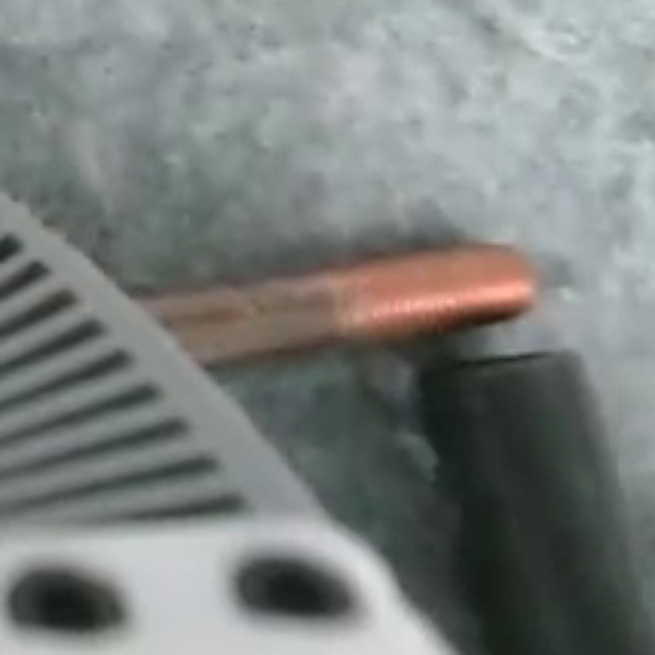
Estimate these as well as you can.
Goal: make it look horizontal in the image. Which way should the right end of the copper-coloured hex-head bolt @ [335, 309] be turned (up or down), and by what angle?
turn it 9° down
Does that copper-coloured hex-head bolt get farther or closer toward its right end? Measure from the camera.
farther
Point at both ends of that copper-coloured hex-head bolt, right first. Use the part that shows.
[535, 276] and [150, 338]
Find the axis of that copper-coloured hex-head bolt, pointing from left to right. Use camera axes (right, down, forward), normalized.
[0.85, -0.19, 0.50]
